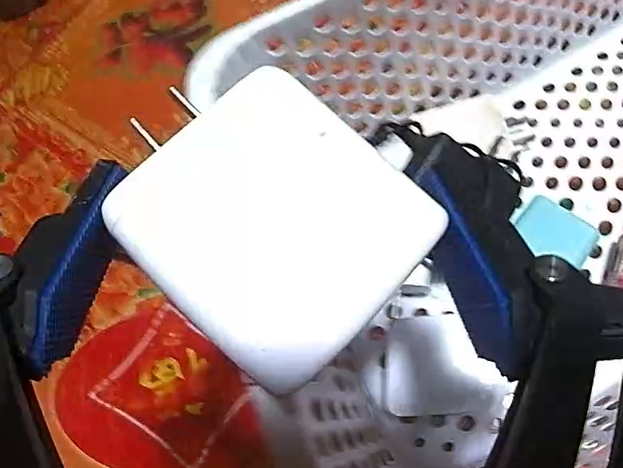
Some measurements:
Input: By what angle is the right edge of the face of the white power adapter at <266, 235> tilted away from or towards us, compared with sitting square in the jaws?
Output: 0 degrees.
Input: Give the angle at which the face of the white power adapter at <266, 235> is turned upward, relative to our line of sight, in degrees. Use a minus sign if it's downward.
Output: 8
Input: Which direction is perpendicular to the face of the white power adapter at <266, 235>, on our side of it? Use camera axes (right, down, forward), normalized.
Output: (0.08, -0.14, -0.99)
